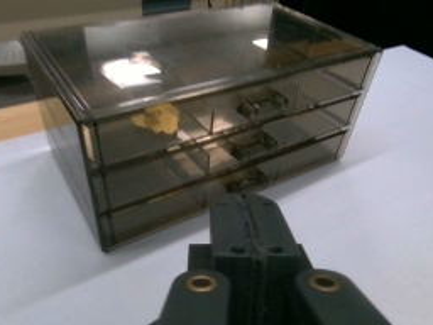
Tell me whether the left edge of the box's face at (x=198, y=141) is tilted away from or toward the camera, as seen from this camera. Toward
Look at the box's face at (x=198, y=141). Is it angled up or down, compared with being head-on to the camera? Down
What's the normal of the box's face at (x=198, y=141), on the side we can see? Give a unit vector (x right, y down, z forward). [0.56, 0.54, -0.64]
